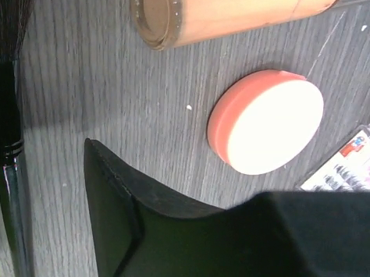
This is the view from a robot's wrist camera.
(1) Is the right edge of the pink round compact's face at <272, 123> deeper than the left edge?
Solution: Yes
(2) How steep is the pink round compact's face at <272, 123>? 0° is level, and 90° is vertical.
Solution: 1 deg
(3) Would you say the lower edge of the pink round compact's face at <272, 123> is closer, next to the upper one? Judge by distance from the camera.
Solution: No
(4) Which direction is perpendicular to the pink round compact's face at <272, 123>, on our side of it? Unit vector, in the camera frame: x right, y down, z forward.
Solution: x=0.53, y=0.50, z=-0.68
